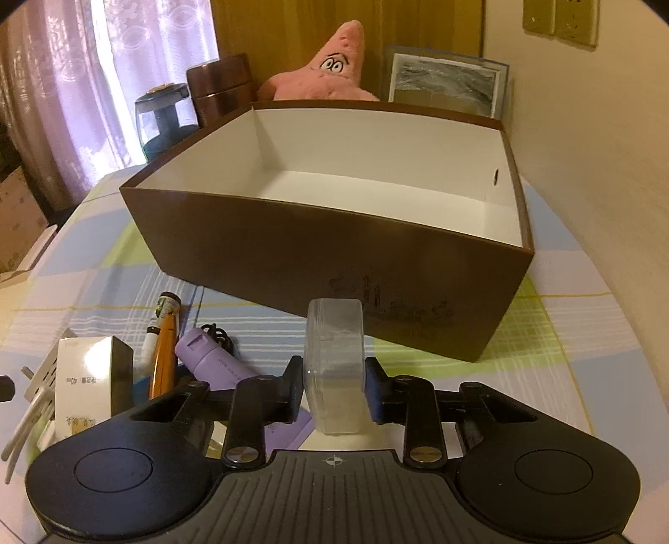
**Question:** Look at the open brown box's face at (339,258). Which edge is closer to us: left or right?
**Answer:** the right edge

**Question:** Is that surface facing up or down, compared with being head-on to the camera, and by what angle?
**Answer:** 45° down

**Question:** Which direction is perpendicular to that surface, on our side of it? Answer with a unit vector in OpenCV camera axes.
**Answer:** (-0.37, 0.69, -0.62)

